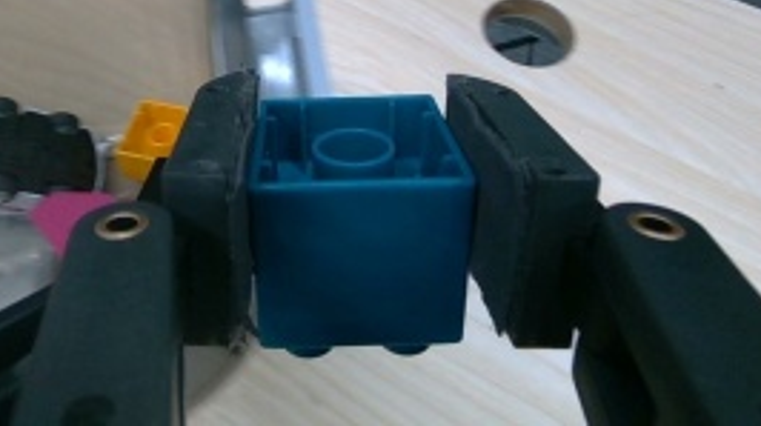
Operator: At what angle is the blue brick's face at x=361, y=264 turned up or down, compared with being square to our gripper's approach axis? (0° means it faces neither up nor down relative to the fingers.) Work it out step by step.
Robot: Normal (right, down, forward): (0.13, 0.48, -0.87)
Fingers: (-0.12, -0.49, 0.86)
Result: 1° up.
